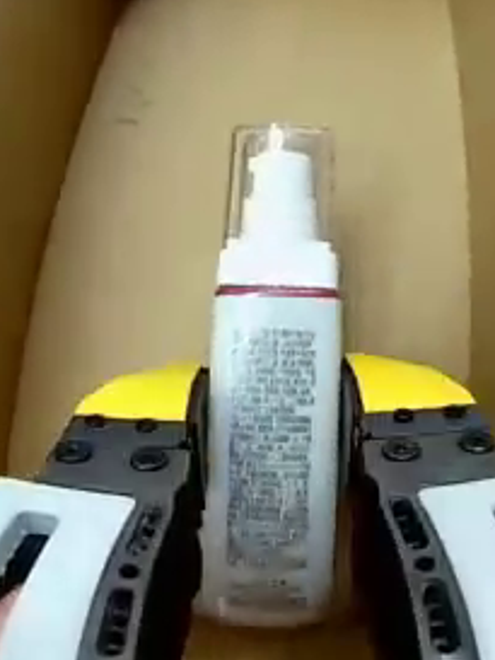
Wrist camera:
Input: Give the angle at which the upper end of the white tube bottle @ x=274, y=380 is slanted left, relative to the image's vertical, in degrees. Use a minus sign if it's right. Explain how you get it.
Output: Ends: upper x=276, y=126; lower x=272, y=626
Result: 0
